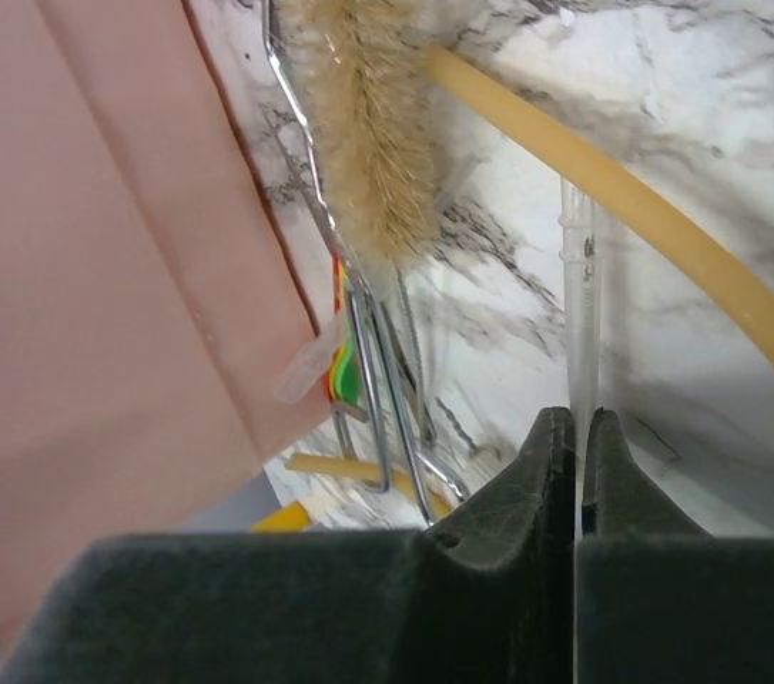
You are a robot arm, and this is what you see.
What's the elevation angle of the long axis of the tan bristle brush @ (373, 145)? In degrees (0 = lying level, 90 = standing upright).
1°.
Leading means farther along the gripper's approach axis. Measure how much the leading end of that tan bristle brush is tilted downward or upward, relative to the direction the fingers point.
73° up.
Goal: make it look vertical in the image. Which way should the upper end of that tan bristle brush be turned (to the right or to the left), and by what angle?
Turn it 9° right.
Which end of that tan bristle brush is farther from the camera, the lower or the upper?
Lower.
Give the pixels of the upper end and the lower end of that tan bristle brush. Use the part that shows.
(351, 0) and (393, 272)
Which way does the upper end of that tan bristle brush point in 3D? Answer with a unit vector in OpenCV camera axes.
(-0.14, -0.84, -0.53)
